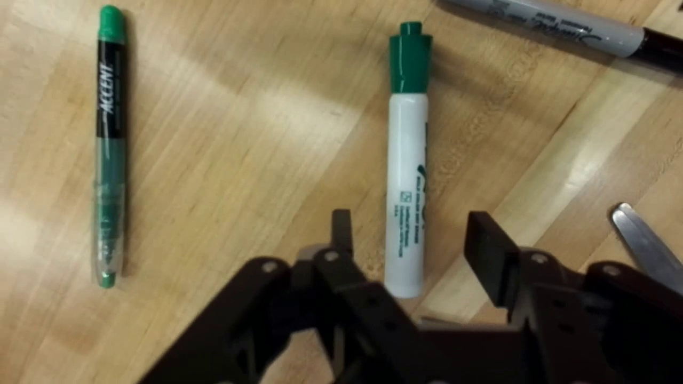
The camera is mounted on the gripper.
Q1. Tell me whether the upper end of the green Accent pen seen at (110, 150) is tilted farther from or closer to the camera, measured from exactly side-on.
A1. closer

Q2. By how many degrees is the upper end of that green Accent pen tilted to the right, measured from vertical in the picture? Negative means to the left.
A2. 1

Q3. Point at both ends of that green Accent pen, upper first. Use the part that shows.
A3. (114, 6) and (107, 288)

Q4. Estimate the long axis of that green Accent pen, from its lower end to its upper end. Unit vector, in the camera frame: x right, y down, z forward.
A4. x=0.15, y=-0.97, z=-0.21

